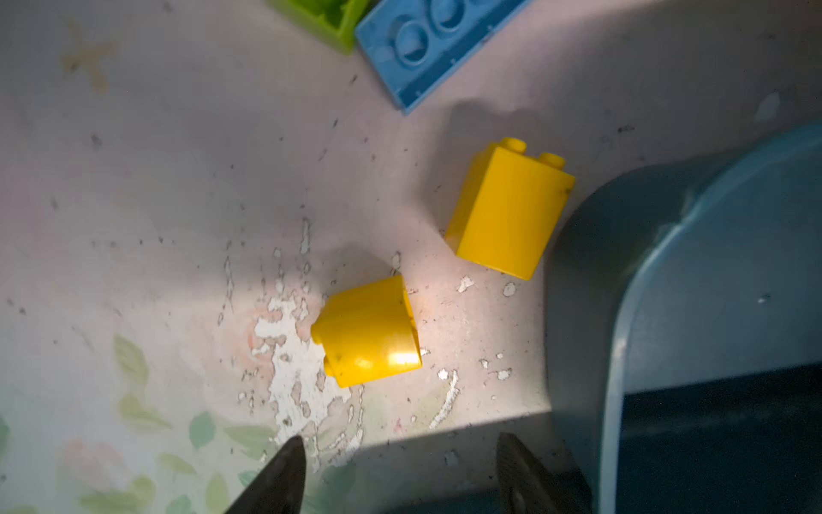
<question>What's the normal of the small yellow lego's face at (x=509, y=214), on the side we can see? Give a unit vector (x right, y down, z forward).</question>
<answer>(0.03, 0.25, -0.97)</answer>
